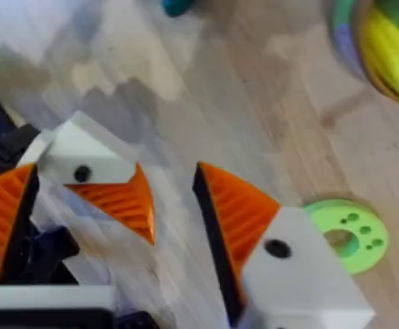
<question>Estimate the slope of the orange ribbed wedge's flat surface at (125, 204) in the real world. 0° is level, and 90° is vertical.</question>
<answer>8°</answer>
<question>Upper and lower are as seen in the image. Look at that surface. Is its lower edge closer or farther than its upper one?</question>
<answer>Farther</answer>
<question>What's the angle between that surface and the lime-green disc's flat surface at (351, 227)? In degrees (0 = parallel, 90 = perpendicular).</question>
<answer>8°</answer>
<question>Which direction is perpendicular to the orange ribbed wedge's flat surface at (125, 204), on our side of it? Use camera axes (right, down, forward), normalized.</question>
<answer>[0.10, 0.35, -0.93]</answer>
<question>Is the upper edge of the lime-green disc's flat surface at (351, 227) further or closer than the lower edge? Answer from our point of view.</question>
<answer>Closer</answer>
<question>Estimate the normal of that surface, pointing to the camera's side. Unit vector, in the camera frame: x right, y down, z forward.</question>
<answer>[-0.02, 0.42, -0.91]</answer>
